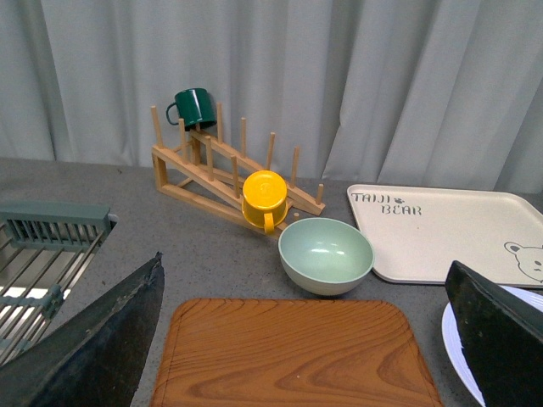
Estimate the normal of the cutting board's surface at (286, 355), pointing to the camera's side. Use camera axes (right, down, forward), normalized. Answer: [0.07, -0.83, -0.55]
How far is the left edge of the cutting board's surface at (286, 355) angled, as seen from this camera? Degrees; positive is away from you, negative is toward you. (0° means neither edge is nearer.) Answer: -7
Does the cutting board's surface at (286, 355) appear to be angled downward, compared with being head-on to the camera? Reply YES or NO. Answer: NO
